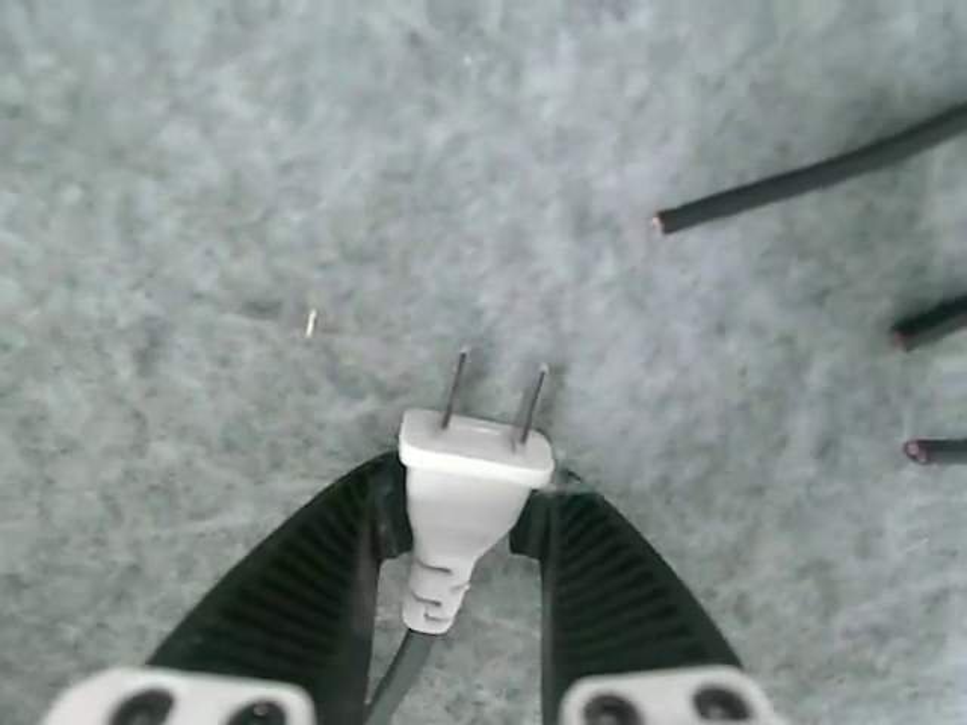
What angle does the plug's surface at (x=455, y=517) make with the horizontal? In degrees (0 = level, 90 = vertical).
5 degrees
